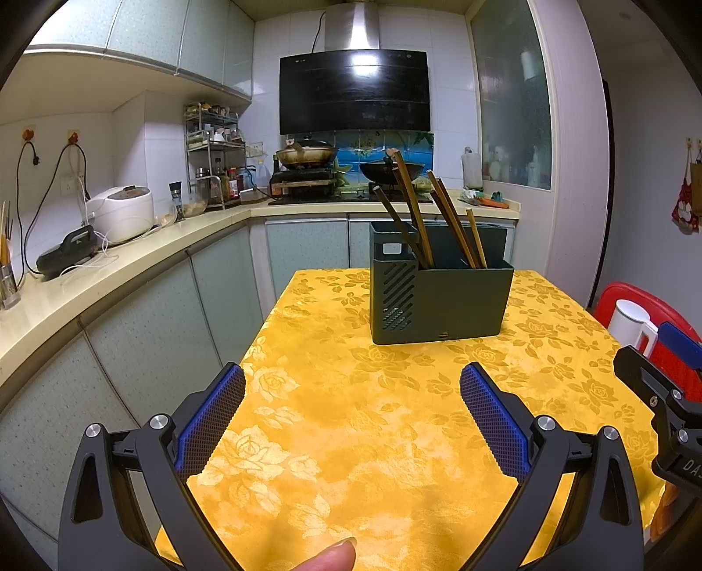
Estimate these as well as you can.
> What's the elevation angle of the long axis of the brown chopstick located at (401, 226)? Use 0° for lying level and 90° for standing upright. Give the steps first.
Ends: upper (374, 185); lower (426, 267)
Axis, lower to upper (right, down, forward): [-0.55, -0.60, -0.57]
Up: [-0.03, -0.91, -0.40]
Result: 53°
